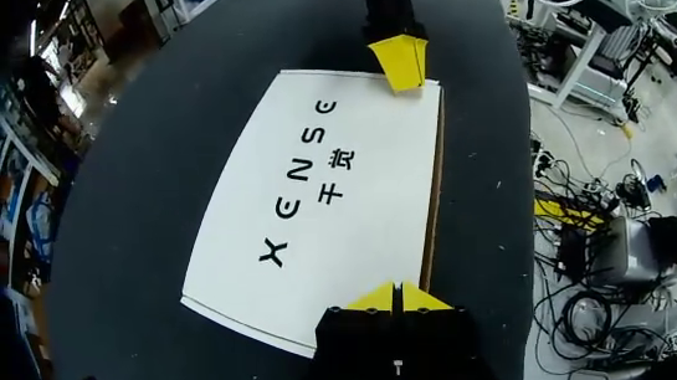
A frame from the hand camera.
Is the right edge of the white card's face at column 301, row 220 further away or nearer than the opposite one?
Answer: Nearer
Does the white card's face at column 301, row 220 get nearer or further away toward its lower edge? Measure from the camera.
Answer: Nearer
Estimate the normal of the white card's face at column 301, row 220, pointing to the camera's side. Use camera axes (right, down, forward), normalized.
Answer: x=-0.18, y=-0.45, z=-0.87
